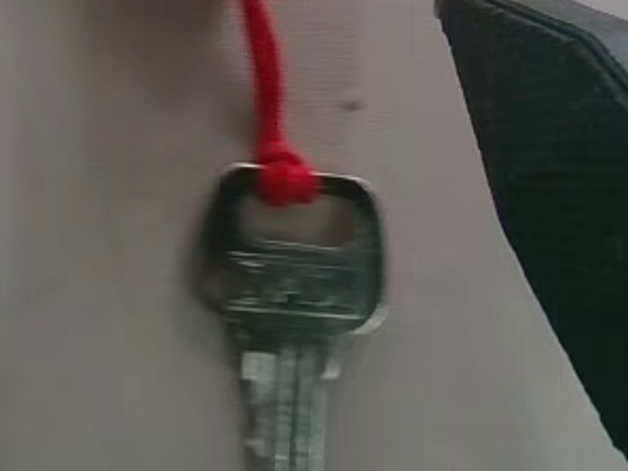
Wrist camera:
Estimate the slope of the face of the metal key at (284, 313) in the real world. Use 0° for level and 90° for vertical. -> 8°
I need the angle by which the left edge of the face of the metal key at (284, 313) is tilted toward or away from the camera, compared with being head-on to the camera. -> toward the camera by 11°
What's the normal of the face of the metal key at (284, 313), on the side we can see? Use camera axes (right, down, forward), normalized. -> x=0.22, y=-0.05, z=-0.97
